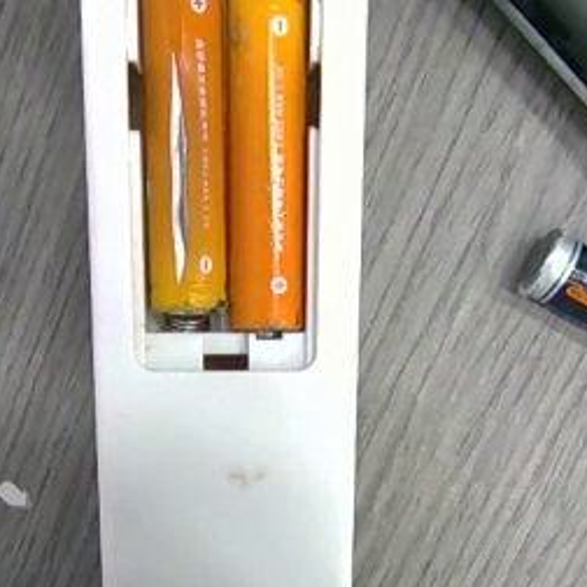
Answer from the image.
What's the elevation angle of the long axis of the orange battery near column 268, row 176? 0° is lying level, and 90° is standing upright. 1°.
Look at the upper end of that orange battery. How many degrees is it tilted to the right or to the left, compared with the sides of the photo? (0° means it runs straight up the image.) To the right by 2°.
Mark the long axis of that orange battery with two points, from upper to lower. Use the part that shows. column 273, row 0 and column 264, row 332
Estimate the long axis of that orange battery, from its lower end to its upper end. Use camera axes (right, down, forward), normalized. x=0.03, y=-1.00, z=0.06
